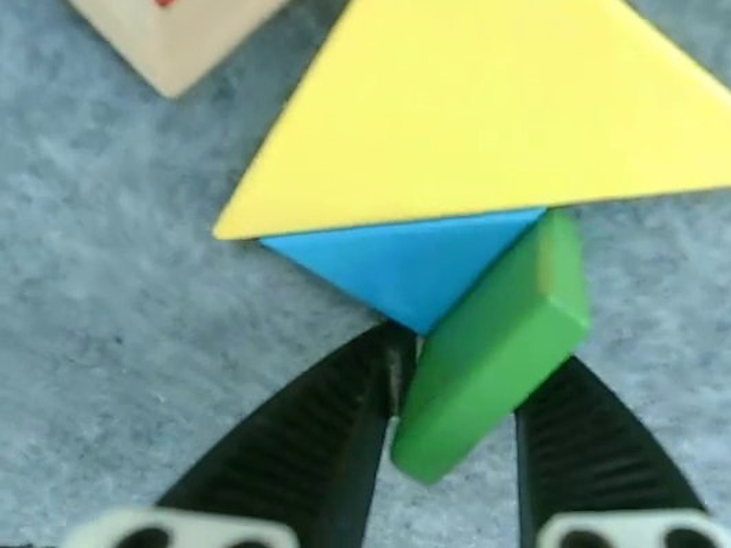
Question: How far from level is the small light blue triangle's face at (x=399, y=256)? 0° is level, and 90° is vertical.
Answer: 4°

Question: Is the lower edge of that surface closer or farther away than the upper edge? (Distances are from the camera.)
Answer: Farther away

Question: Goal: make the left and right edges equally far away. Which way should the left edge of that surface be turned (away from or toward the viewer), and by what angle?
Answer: Turn it 12° toward the viewer

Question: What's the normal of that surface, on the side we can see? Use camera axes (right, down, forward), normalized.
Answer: [-0.21, 0.58, -0.78]

